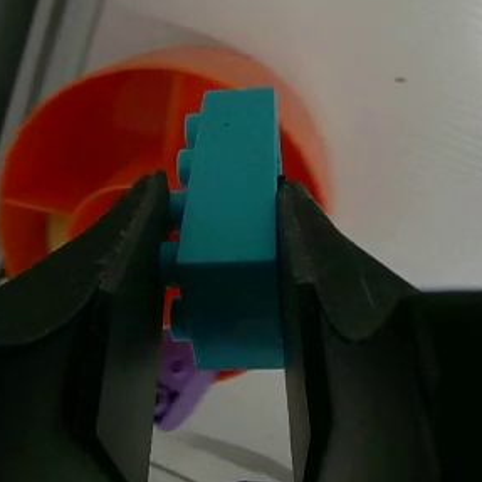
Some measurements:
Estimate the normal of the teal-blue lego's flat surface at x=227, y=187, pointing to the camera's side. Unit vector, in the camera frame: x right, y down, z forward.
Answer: (-0.08, -0.74, -0.67)
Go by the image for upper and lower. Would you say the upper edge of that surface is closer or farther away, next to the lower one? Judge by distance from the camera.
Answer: farther away
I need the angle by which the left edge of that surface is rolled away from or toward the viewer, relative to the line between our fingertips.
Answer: away by 3°
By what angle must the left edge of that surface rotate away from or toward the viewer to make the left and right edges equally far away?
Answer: turn it toward the viewer by 8°
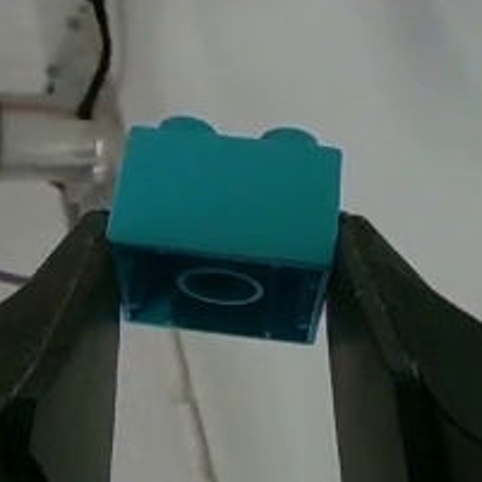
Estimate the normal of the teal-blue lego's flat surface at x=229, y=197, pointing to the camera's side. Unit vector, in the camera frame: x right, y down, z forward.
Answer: (0.04, -0.48, -0.87)
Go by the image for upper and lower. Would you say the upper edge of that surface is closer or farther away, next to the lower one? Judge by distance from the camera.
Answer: farther away
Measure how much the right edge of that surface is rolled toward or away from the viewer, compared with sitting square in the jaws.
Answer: away by 2°
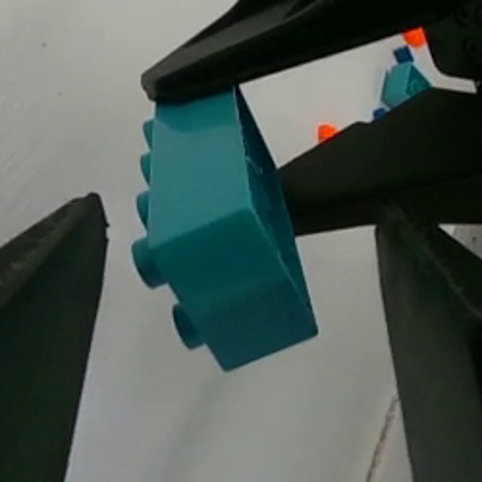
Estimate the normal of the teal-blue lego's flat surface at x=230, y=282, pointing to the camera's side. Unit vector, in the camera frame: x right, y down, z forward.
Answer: (0.08, 0.57, -0.82)
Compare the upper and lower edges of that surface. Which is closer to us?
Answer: upper
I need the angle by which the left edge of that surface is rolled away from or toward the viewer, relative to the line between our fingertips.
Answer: toward by 6°
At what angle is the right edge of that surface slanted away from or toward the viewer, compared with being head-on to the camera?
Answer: away by 5°
